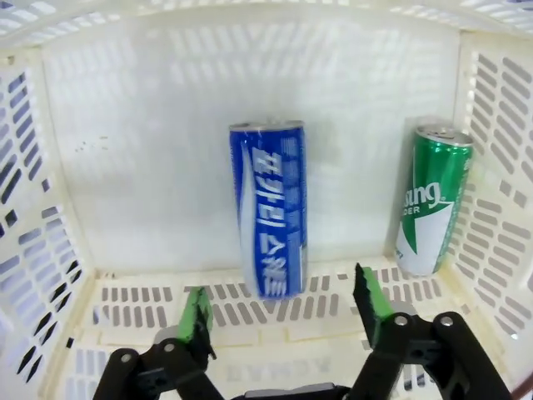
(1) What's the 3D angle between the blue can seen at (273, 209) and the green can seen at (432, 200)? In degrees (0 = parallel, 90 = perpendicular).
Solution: 2°
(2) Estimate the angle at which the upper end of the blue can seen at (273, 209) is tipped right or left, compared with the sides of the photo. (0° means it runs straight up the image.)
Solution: Left by 3°
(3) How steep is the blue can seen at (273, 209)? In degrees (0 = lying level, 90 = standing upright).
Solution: 5°
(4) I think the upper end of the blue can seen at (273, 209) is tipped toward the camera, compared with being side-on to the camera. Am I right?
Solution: Yes
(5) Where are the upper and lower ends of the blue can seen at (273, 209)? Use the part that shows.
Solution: (268, 121) and (277, 298)
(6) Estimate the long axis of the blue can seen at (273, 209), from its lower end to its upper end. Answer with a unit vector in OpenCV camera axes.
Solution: x=-0.05, y=-0.91, z=-0.40
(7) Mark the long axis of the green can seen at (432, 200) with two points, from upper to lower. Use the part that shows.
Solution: (443, 125) and (415, 274)
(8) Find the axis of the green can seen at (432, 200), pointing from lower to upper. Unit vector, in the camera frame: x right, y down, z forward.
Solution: x=-0.06, y=-0.90, z=-0.43
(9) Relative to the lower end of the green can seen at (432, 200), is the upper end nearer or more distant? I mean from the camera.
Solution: Nearer
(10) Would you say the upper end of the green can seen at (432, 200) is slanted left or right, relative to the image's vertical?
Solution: Right
